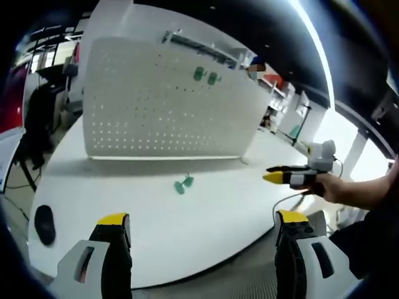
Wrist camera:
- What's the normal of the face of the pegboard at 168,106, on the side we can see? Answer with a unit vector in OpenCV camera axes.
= [0.43, 0.55, -0.71]
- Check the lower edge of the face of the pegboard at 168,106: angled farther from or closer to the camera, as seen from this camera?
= Farther
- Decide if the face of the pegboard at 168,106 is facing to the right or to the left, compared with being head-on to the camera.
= Right
